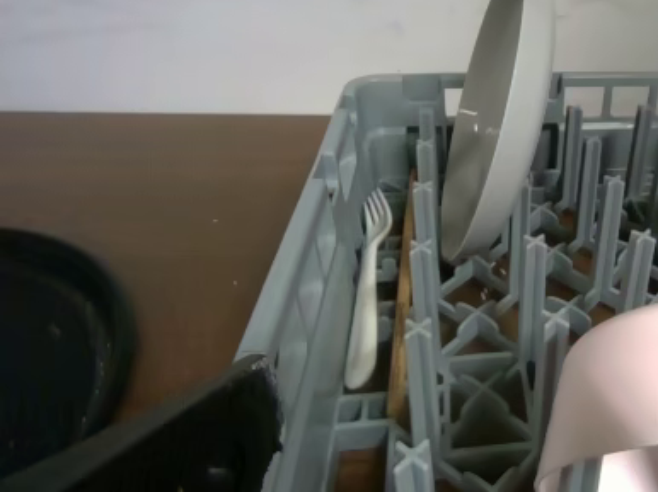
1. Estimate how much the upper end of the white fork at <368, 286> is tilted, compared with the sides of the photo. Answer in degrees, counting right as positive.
7
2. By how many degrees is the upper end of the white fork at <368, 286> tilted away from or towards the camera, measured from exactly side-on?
away by 47 deg
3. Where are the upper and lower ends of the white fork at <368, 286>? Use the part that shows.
<380, 190> and <356, 389>
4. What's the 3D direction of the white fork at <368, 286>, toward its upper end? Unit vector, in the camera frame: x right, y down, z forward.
x=0.13, y=-0.64, z=0.76
